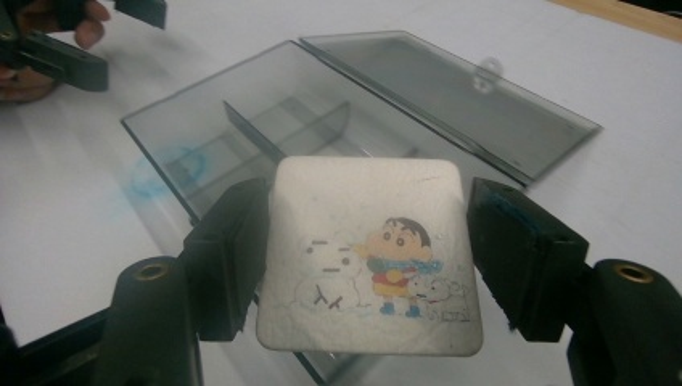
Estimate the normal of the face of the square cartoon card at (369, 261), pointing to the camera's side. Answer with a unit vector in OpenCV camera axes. (-0.03, -0.44, -0.90)
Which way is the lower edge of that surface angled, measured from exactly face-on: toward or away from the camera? Toward the camera
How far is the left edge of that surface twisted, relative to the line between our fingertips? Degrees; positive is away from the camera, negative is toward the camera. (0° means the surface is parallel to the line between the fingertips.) 2
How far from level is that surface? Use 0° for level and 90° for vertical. 11 degrees
